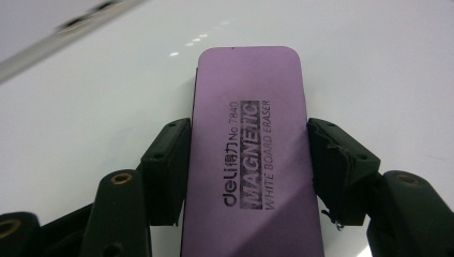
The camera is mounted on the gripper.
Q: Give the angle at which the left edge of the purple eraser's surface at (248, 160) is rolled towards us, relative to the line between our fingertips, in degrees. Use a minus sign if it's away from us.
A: -2
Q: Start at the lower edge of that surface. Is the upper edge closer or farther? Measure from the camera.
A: farther
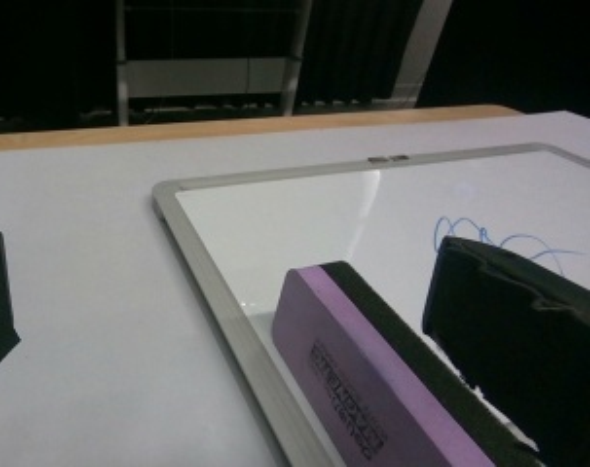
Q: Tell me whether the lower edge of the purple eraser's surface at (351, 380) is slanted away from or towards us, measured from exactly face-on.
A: away
